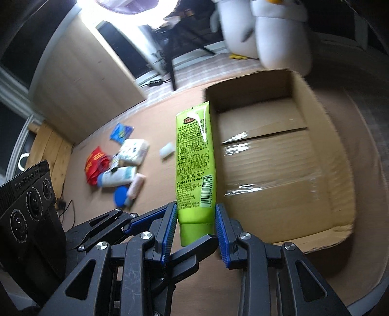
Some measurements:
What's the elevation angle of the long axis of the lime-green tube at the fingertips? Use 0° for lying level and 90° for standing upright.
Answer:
2 deg
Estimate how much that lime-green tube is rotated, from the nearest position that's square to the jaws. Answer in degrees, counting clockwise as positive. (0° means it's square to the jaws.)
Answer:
-2
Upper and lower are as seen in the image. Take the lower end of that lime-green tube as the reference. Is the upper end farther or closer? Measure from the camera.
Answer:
Farther
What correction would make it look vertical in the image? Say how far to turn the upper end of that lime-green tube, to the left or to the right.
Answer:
Turn it to the right by 1 deg
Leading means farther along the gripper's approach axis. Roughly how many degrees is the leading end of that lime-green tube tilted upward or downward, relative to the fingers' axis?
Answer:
Upward by 54 deg
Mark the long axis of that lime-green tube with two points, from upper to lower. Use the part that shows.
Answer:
column 193, row 101 and column 197, row 246
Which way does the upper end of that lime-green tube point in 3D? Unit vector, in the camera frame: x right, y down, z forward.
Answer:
[-0.02, -0.90, 0.43]
